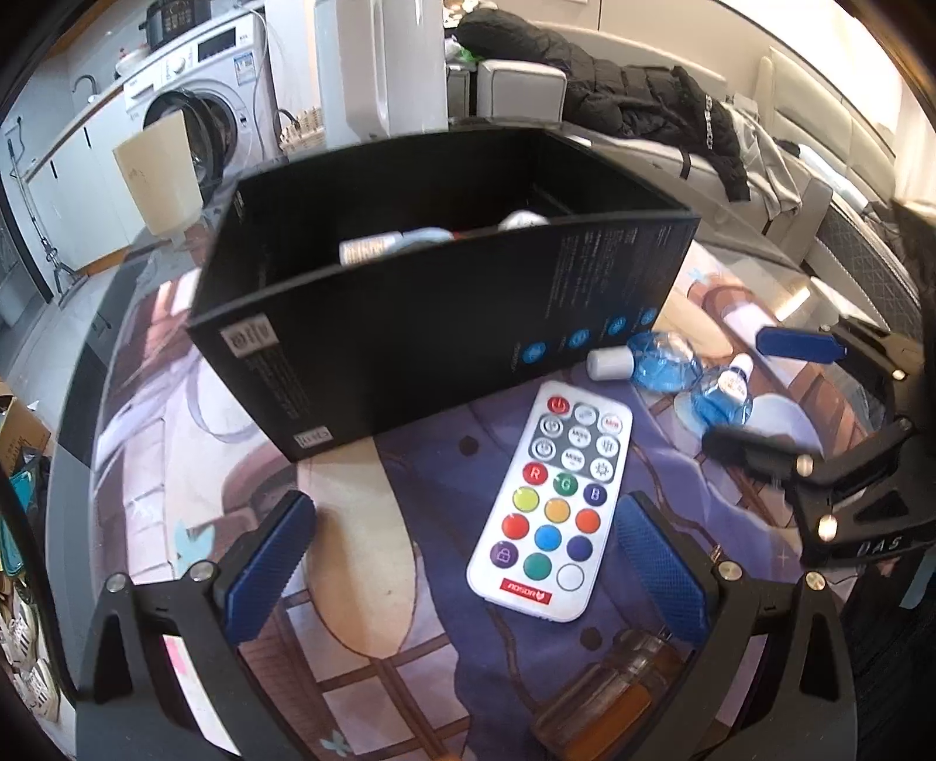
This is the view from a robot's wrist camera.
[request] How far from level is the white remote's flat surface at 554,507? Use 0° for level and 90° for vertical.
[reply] 0 degrees.
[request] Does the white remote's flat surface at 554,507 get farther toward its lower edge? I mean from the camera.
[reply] No.
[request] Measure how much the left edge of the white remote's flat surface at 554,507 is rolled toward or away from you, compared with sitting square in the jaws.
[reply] 0 degrees.
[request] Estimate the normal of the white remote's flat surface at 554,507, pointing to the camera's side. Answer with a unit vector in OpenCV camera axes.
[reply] (0.02, -0.60, -0.80)
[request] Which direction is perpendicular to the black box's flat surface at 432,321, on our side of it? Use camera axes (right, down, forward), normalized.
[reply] (0.40, 0.73, -0.55)
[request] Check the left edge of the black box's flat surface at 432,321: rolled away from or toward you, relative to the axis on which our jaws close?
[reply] Toward me.
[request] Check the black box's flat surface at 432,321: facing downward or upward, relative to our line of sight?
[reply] Downward.
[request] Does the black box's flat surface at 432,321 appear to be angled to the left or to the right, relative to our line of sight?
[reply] To the right.
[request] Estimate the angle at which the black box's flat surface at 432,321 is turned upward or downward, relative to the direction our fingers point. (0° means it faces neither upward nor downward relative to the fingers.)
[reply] Downward by 39 degrees.
